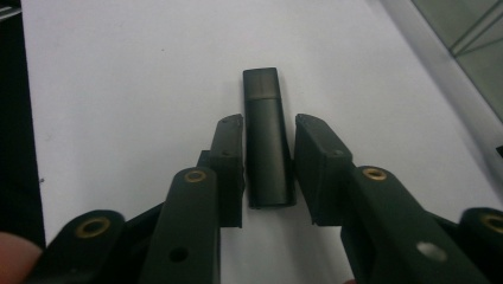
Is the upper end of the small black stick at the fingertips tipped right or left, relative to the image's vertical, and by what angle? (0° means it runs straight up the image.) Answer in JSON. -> {"direction": "left", "degrees": 6}
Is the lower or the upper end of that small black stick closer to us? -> lower
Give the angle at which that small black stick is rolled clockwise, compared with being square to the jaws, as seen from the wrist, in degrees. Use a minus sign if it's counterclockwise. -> -6
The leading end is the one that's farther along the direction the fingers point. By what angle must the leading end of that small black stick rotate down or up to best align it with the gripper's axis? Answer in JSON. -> {"turn": "down", "degrees": 55}
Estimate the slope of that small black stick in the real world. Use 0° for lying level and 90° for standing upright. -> 0°
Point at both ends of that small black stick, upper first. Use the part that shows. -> (x=259, y=68) and (x=274, y=207)
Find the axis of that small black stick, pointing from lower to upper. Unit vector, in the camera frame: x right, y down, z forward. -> (-0.08, -0.95, 0.29)
